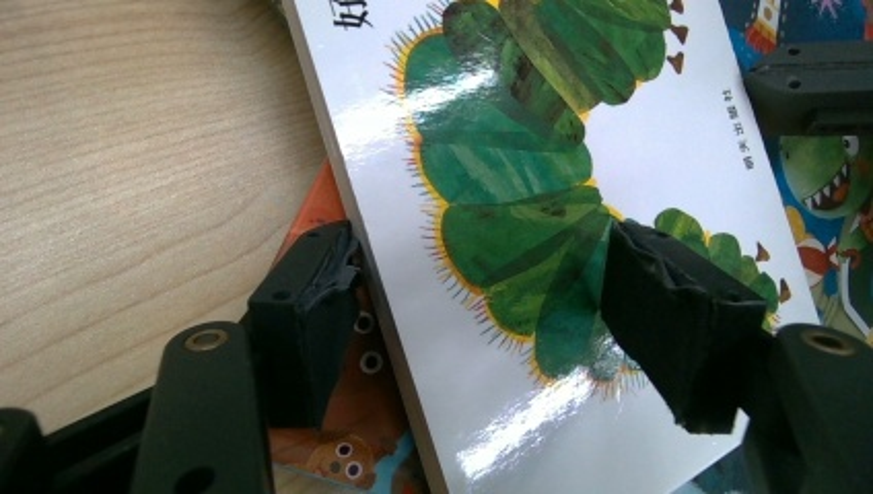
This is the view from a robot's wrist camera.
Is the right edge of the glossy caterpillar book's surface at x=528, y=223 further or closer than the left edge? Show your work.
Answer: Normal (right, down, forward): x=0.34, y=-0.10, z=-0.94
Result: further
